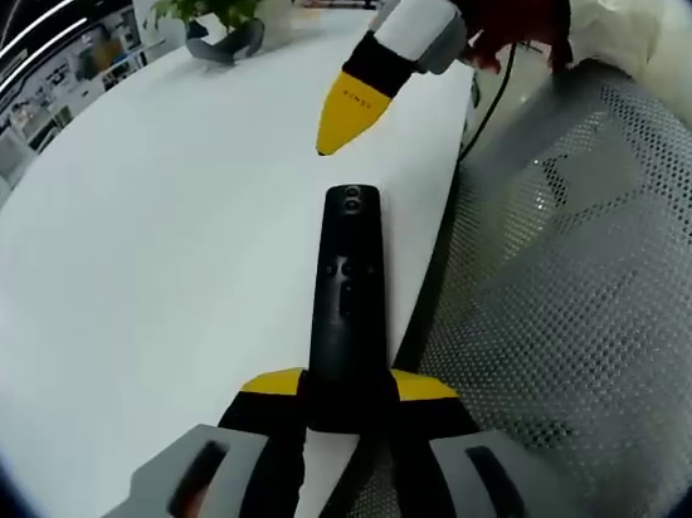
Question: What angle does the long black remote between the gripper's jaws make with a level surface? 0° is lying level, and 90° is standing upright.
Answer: 2°

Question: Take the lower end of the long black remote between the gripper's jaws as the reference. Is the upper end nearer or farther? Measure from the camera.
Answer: farther

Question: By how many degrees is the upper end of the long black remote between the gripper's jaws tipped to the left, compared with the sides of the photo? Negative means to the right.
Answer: -1

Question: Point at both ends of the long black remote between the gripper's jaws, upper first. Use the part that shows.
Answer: (352, 184) and (346, 432)

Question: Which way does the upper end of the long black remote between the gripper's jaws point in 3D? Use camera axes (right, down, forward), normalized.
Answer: x=0.03, y=-0.88, z=0.48

